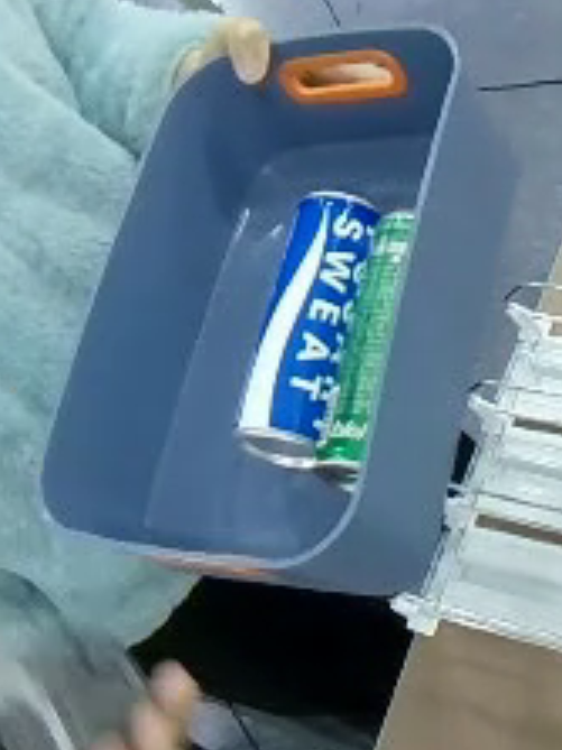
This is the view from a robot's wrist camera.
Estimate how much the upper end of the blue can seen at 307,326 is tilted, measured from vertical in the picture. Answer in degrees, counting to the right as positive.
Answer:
16
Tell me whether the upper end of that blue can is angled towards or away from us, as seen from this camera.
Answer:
away
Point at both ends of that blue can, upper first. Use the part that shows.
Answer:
346,193 and 271,460
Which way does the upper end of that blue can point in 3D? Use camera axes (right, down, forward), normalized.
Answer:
x=0.26, y=-0.95, z=0.18
